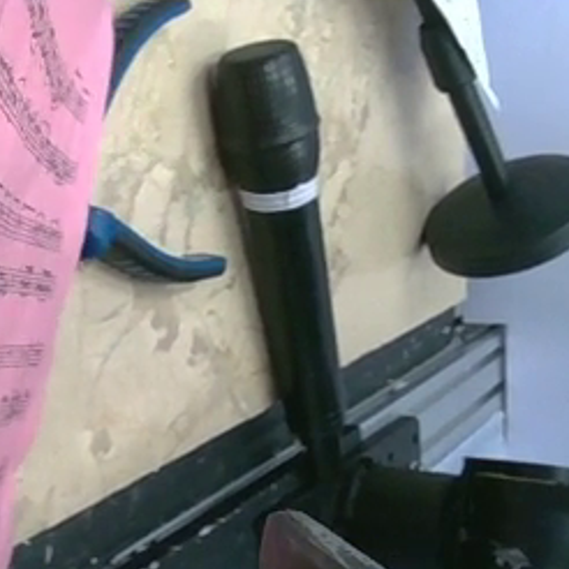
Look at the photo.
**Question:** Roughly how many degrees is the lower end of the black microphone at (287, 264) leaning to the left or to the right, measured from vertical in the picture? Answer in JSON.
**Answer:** {"direction": "right", "degrees": 9}

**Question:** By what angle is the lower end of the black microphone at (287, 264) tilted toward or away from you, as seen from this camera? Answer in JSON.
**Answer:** {"direction": "away", "degrees": 29}

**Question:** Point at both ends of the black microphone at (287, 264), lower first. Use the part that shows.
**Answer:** (322, 480) and (251, 43)

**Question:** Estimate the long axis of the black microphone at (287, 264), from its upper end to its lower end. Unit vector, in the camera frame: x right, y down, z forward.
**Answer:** [0.15, 0.87, 0.47]

